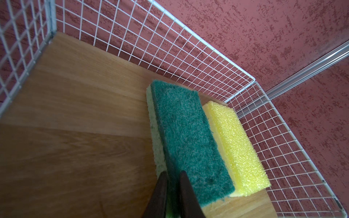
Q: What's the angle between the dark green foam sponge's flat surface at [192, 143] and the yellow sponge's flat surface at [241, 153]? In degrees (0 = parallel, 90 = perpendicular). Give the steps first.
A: Normal (right, down, forward): (0.52, -0.51, -0.68)
Other normal: (0.56, -0.52, -0.65)
Result: 3 degrees
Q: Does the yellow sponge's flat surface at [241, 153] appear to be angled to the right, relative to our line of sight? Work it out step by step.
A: Normal (right, down, forward): (0.56, -0.52, -0.65)
Result: yes
